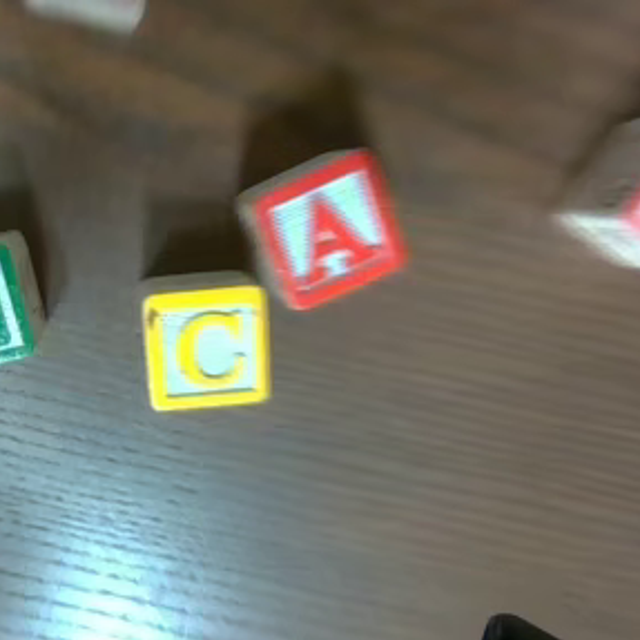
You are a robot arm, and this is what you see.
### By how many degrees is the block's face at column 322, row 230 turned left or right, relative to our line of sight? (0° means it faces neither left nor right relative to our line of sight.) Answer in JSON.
{"direction": "right", "degrees": 14}

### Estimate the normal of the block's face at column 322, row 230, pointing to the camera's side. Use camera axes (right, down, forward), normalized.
[0.24, 0.18, -0.95]

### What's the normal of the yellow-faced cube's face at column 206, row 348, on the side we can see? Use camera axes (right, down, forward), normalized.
[0.27, 0.20, -0.94]

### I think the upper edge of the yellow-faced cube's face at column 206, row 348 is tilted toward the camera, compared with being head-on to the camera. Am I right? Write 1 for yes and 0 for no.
1

